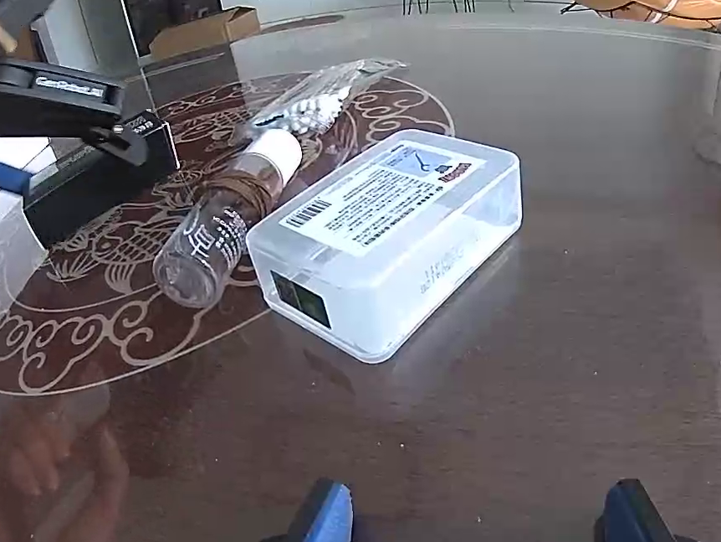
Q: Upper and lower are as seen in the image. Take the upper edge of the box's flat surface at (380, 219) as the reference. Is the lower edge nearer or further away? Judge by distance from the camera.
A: nearer
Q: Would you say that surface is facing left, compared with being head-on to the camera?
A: yes
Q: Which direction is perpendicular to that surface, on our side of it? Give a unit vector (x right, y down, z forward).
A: x=-0.19, y=-0.75, z=-0.64
